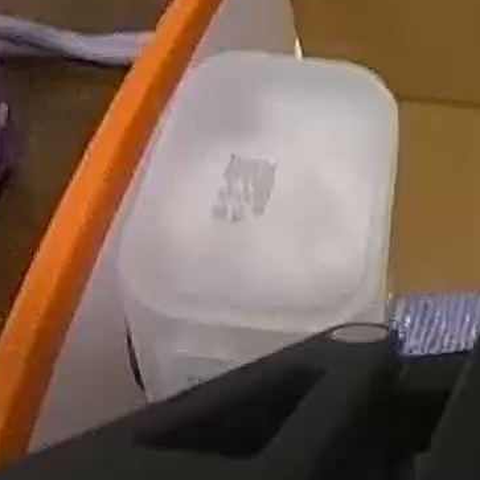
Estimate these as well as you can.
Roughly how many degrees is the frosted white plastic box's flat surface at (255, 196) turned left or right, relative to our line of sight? left by 1 degree
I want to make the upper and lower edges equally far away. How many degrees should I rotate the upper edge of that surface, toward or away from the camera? turn it toward the camera by 41 degrees
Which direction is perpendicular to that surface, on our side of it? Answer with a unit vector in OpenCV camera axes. x=-0.03, y=-0.63, z=-0.78
